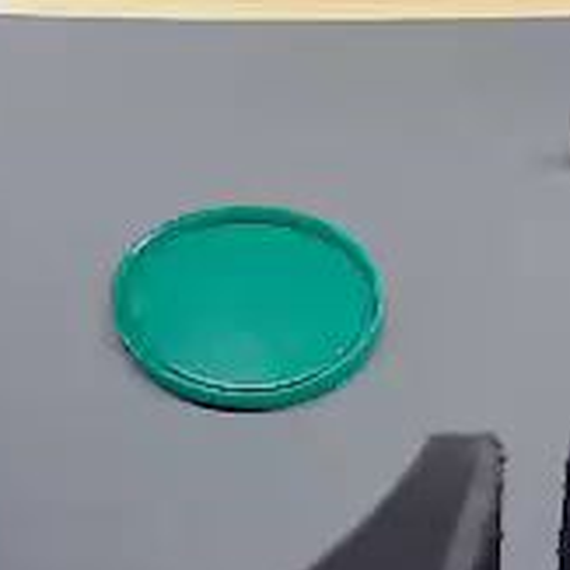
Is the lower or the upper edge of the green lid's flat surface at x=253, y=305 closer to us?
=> The lower edge
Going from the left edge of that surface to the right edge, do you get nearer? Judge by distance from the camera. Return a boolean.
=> True
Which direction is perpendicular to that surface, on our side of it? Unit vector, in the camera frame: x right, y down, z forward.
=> [-0.11, -0.71, -0.70]
